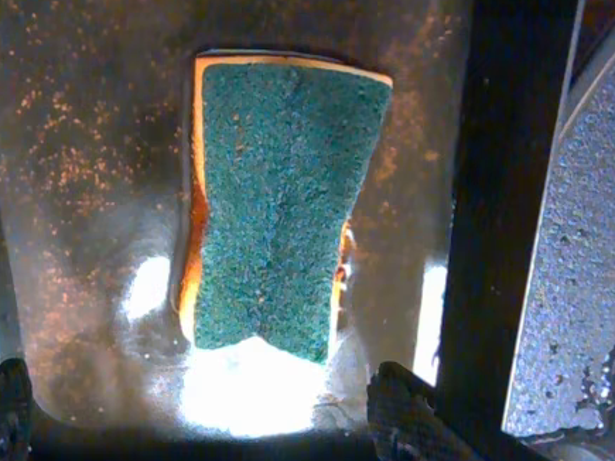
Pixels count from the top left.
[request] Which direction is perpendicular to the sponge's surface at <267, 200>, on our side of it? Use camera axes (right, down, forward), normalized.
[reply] [0.17, 0.34, -0.92]
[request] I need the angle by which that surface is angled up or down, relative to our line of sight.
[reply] 16° down
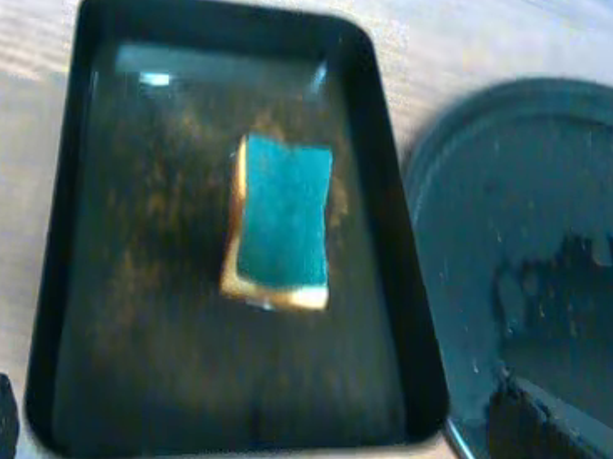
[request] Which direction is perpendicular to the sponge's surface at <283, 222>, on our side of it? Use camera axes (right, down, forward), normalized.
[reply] [0.30, -0.44, -0.85]
